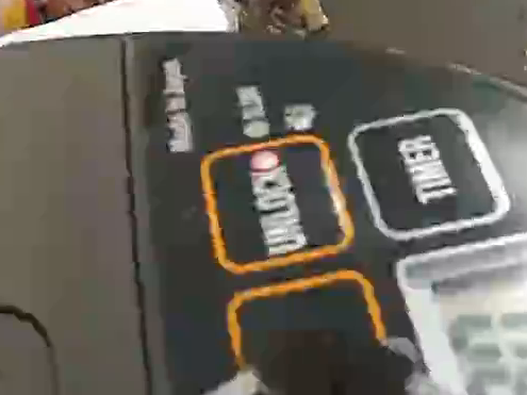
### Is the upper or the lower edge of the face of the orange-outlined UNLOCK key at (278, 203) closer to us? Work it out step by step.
Normal (right, down, forward): (-0.14, -0.66, -0.74)
Result: lower

